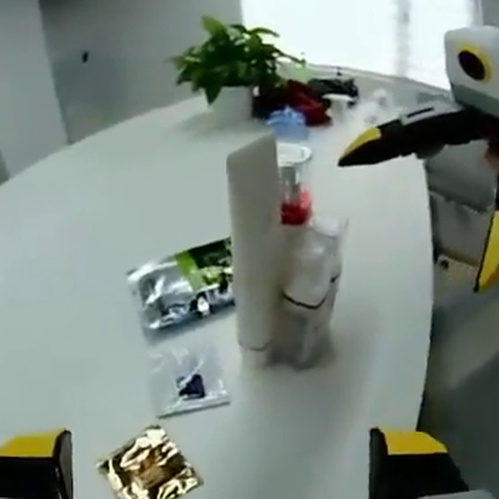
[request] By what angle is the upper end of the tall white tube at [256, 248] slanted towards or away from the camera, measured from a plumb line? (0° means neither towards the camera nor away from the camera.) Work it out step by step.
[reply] Ends: upper [252, 133]; lower [255, 364]
Axis, lower to upper (right, down, forward): (-0.02, -0.83, -0.56)
Up: (-0.02, -0.80, -0.60)
Result: Away by 3 degrees
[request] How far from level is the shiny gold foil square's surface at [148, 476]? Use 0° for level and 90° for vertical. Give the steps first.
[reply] Normal (right, down, forward): (-0.02, -0.80, -0.60)
Up: (-0.02, -0.80, -0.60)
Result: 0 degrees
